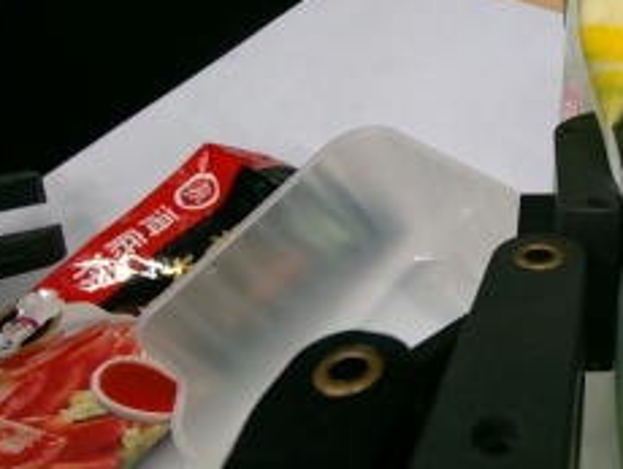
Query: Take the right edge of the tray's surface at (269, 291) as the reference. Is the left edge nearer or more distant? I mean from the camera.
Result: Nearer
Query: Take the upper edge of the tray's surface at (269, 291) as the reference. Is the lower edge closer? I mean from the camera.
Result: No
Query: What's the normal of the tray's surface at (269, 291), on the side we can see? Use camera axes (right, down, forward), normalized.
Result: (0.60, 0.41, -0.68)
